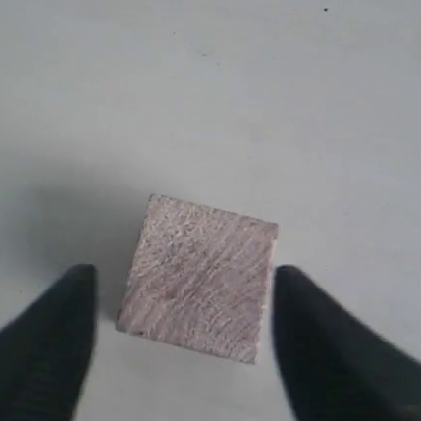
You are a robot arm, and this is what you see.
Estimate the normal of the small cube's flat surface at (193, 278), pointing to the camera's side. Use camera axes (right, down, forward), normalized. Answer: x=0.06, y=-0.23, z=-0.97
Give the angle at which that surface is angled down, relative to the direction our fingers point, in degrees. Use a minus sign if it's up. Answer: -39
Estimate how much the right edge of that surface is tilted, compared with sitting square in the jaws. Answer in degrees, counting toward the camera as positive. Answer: 1
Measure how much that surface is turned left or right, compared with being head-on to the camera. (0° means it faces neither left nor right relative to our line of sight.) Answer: 2 deg right
